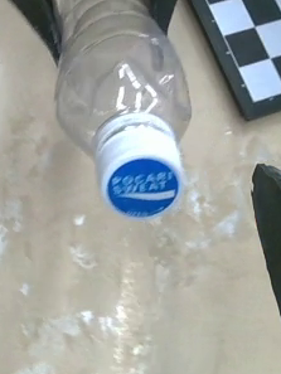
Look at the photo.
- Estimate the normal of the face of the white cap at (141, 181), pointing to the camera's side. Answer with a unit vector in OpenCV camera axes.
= [0.10, 0.52, -0.85]
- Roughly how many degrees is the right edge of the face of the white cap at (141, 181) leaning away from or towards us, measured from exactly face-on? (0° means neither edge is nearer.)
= 7° away.
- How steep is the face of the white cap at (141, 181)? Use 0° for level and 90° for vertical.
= 43°.
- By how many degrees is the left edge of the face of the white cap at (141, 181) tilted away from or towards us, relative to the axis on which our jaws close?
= 3° towards.
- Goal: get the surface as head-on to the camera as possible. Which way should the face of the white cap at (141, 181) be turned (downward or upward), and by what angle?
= Turn it 31° up.
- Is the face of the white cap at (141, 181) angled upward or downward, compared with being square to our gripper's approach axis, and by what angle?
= 27° up.
